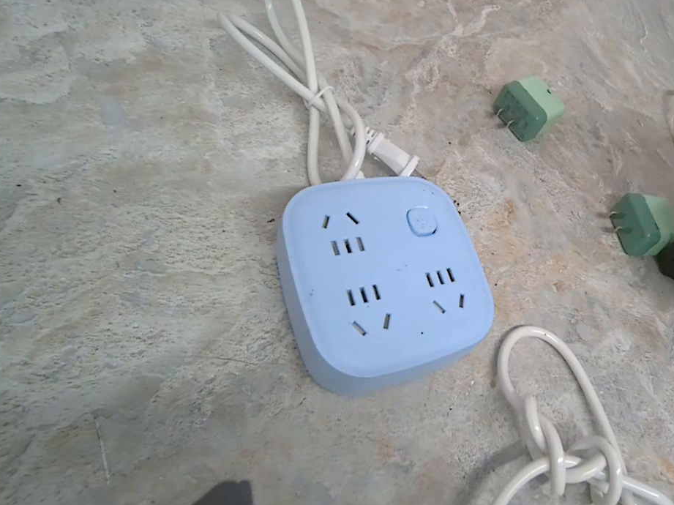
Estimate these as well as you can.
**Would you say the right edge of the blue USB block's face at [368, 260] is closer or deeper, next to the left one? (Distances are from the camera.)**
deeper

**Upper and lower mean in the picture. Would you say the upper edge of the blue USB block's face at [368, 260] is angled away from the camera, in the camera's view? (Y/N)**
Y

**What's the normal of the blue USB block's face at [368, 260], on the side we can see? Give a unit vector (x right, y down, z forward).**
x=0.21, y=-0.48, z=-0.85

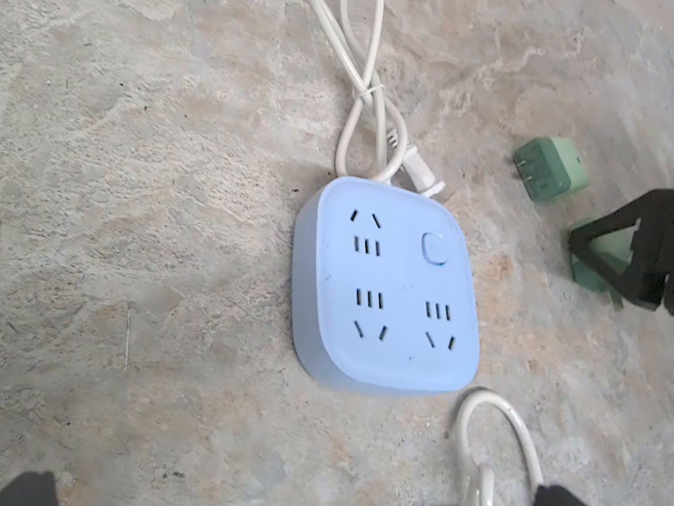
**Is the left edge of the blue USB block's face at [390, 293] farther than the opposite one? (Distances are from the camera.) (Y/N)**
N

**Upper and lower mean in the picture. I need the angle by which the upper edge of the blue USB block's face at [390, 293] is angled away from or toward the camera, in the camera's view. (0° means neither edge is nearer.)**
away by 18 degrees

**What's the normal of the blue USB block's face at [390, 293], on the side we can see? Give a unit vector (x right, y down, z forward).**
x=0.51, y=-0.30, z=-0.80

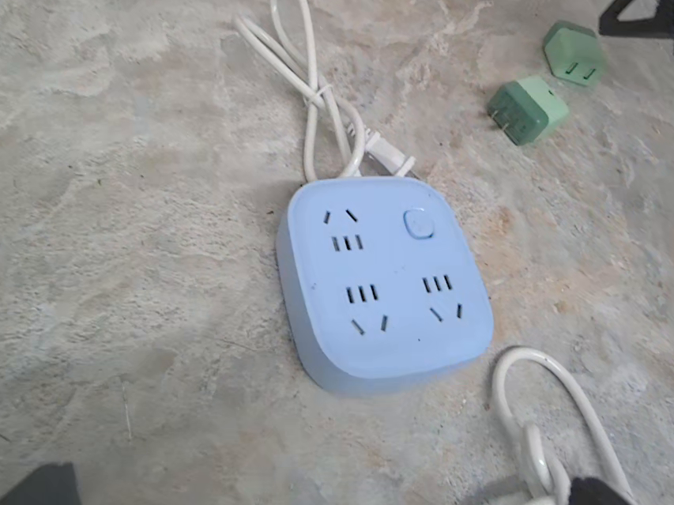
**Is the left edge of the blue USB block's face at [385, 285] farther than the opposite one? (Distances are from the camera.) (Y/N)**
N

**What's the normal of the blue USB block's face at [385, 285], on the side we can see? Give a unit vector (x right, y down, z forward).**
x=0.32, y=-0.46, z=-0.83

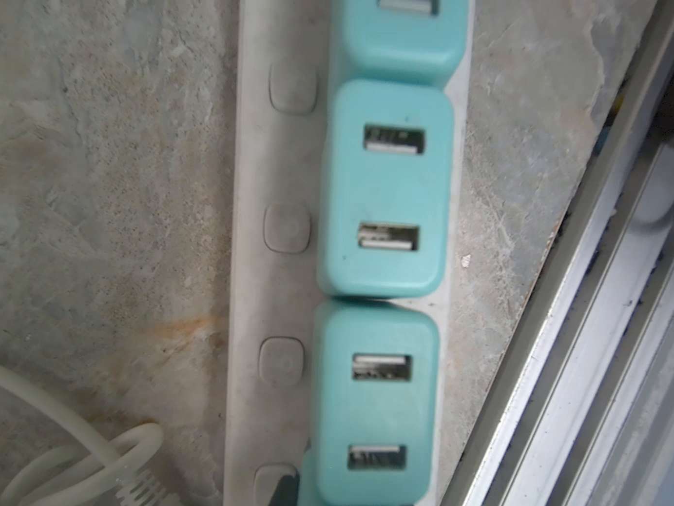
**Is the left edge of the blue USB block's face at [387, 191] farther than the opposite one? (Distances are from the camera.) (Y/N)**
N

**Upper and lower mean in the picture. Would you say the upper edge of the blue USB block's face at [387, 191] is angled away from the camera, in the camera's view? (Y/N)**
Y

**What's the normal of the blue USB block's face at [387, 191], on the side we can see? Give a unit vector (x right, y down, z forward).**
x=0.09, y=-0.11, z=-0.99

